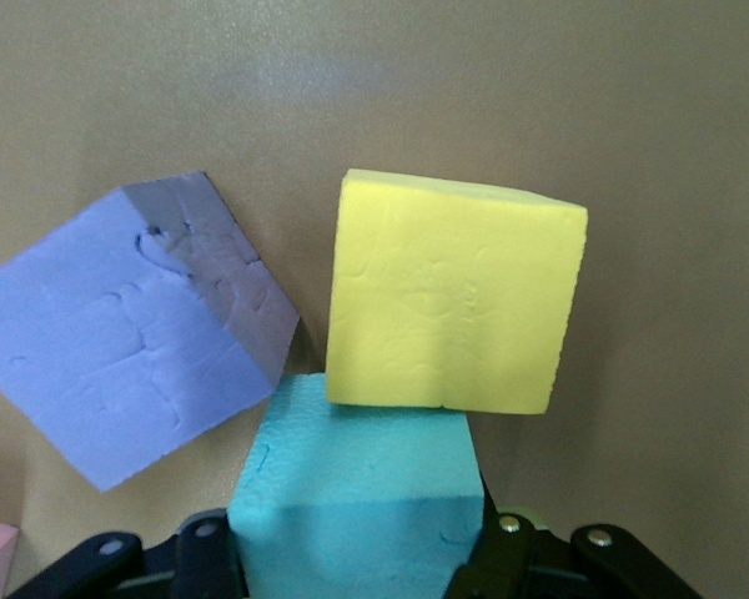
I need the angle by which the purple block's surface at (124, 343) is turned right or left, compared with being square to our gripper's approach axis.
right by 4 degrees
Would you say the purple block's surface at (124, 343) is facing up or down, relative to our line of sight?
down
